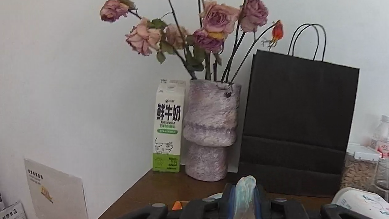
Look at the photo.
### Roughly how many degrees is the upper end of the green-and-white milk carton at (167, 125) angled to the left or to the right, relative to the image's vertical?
Right by 4°.

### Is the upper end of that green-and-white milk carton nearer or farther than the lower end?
Nearer.

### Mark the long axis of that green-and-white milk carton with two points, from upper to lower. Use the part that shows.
(171, 79) and (165, 171)

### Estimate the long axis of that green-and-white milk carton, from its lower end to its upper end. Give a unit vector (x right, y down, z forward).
x=0.09, y=-0.99, z=-0.09

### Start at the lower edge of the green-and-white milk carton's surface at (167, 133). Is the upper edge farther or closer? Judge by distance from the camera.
Closer.

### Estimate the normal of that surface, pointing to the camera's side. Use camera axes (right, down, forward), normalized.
x=0.00, y=0.10, z=-1.00

